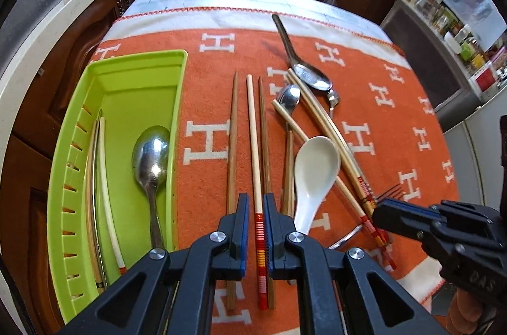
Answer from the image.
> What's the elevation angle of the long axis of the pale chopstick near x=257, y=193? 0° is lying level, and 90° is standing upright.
1 degree
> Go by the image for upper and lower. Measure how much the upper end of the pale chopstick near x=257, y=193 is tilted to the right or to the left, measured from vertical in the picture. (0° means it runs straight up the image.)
left by 3 degrees
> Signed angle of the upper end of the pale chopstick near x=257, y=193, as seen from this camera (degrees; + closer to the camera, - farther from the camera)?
-12
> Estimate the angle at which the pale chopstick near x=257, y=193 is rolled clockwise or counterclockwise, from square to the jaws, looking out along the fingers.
CCW by 4 degrees
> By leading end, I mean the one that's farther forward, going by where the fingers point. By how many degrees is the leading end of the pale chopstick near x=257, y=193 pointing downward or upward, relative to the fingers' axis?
up by 54 degrees
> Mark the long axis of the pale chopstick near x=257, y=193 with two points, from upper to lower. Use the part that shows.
x=249, y=74 and x=263, y=309
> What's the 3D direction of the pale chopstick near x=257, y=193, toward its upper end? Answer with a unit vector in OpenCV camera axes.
[-0.06, -0.96, 0.27]
